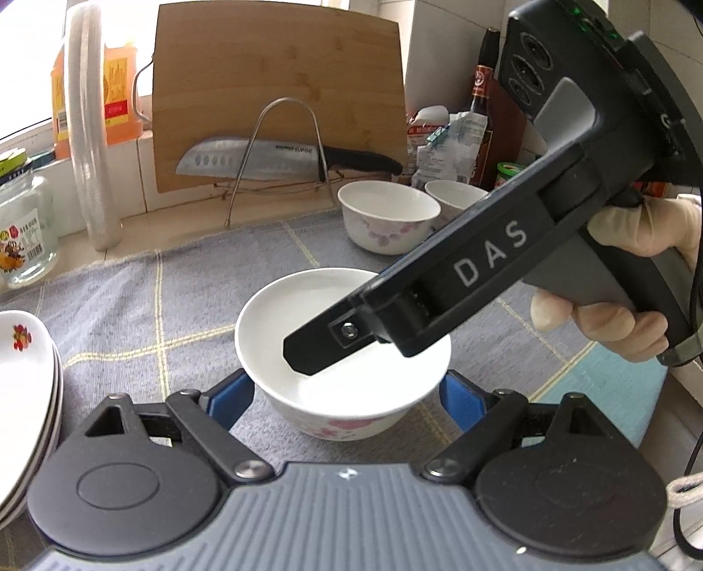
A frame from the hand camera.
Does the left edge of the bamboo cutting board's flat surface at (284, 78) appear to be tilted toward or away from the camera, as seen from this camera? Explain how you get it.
Normal (right, down, forward): x=0.51, y=0.25, z=-0.82
Result: toward the camera
